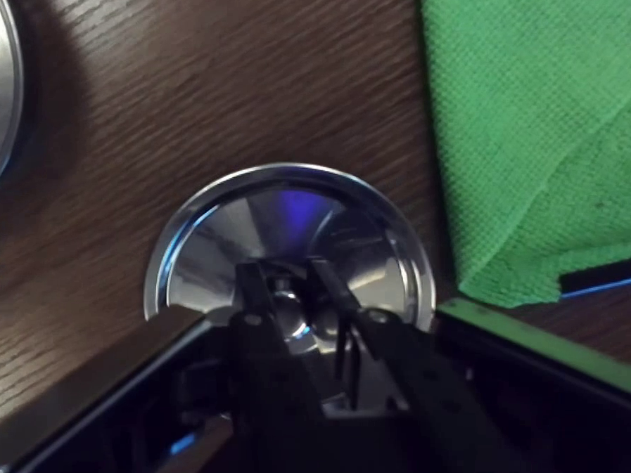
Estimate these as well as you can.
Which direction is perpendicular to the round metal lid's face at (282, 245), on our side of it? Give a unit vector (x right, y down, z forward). (0.10, 0.24, -0.97)
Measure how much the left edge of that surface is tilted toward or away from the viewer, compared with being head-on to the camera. Toward by 2 degrees
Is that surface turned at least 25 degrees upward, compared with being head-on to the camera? Nope
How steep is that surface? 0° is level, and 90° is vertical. 2 degrees
